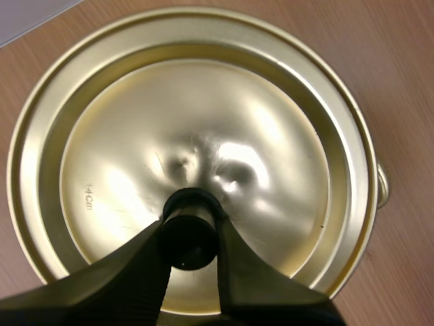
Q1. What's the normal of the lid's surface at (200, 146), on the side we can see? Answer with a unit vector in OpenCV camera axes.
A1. x=0.01, y=0.11, z=-0.99

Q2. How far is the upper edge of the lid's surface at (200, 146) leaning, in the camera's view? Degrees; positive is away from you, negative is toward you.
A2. -3

